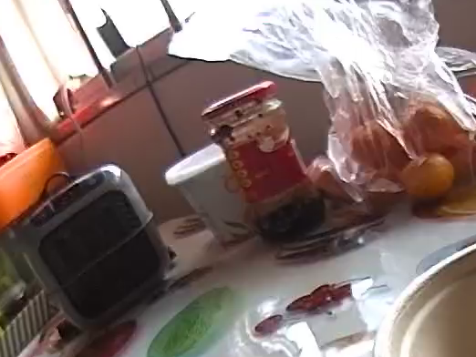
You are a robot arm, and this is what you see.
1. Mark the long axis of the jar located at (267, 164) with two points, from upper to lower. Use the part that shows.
(238, 91) and (296, 238)
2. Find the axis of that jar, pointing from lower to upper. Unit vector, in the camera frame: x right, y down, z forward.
(-0.39, -0.90, -0.20)
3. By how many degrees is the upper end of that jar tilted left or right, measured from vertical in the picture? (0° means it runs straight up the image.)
left by 22°
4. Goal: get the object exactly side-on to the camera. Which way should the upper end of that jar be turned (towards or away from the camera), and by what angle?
turn it away from the camera by 12°
